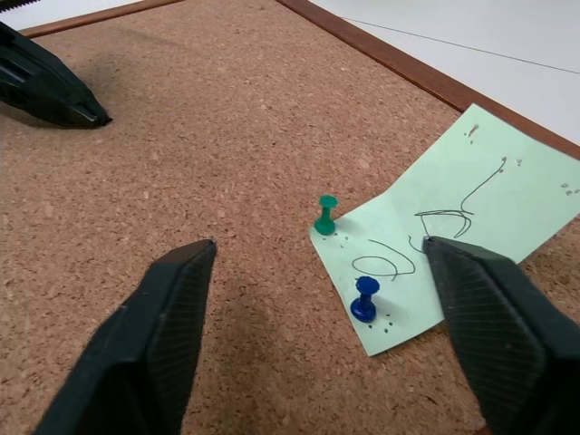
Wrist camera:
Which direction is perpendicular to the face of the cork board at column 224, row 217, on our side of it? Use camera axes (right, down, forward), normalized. [-0.05, -0.65, -0.75]
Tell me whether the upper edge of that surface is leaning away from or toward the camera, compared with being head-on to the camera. away
